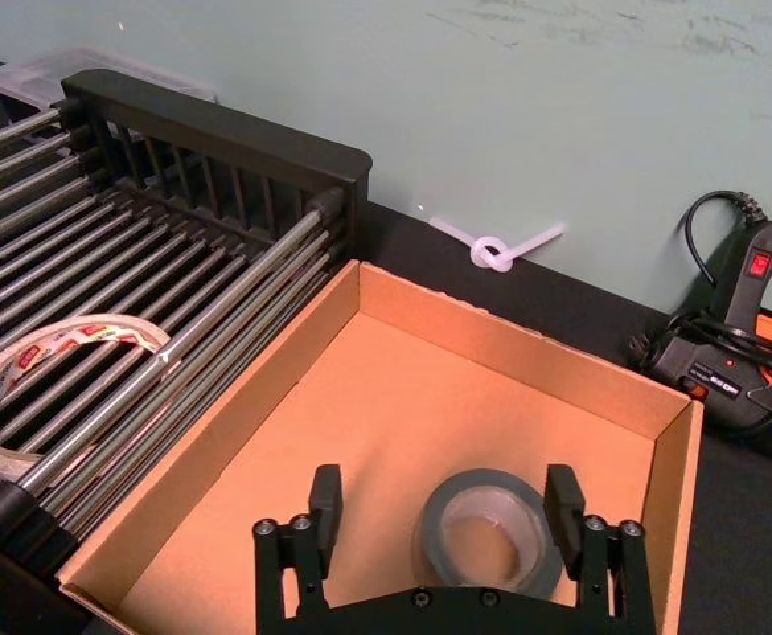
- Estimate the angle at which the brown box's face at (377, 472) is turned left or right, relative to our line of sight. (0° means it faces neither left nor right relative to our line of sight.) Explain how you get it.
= Normal (right, down, forward): [0.04, -0.69, -0.72]
Result: 1 degree right
